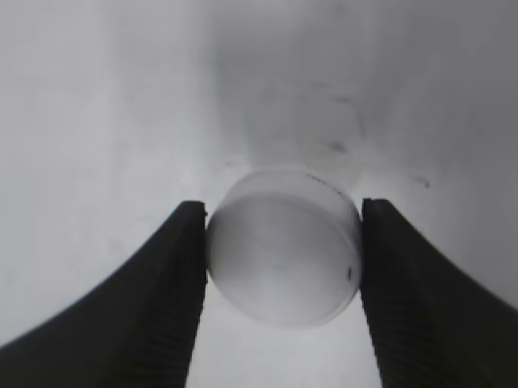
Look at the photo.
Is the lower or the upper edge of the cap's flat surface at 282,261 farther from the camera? Lower.
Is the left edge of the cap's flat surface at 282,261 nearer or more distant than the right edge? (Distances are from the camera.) More distant.
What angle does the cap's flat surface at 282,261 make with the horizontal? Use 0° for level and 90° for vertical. 5°.
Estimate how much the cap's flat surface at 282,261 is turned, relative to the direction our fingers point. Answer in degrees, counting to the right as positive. -11
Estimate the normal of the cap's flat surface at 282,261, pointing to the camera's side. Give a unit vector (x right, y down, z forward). (-0.22, 0.35, -0.91)
